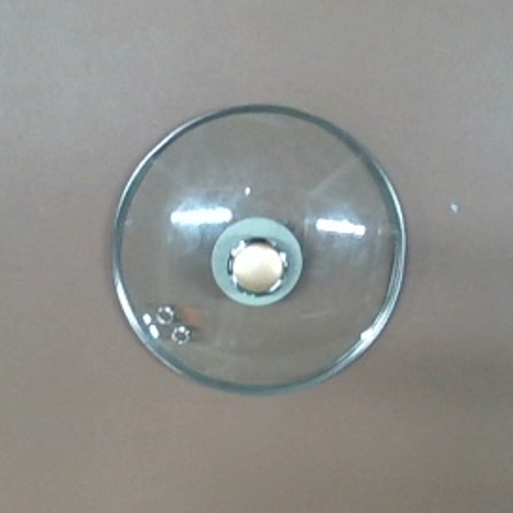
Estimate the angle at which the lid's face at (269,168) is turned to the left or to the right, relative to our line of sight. right by 3 degrees
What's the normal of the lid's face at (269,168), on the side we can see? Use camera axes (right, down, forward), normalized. [0.04, 0.14, -0.99]
